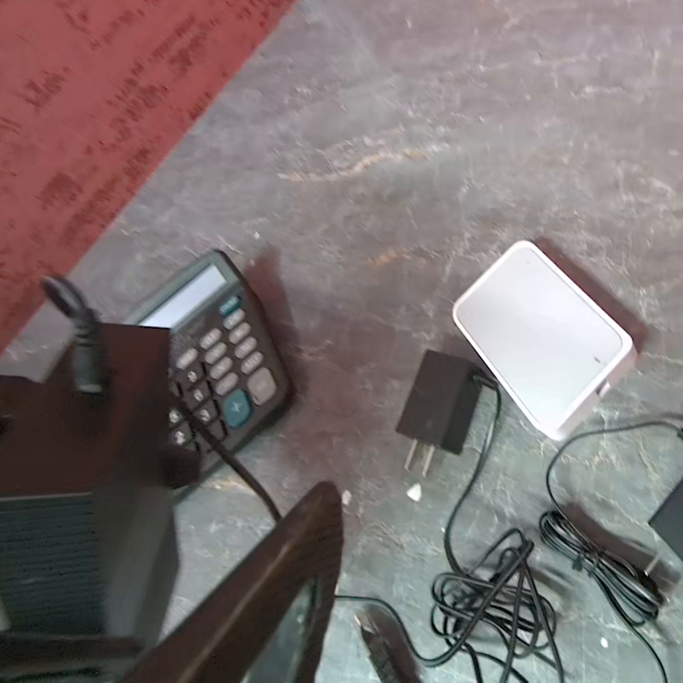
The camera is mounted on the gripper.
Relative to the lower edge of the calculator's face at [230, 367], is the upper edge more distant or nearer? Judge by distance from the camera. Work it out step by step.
Normal (right, down, forward): (-0.52, -0.29, -0.81)
Result: More distant.
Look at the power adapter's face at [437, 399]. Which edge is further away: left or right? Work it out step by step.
Normal (right, down, forward): (-0.58, -0.37, -0.72)
Result: The left edge.
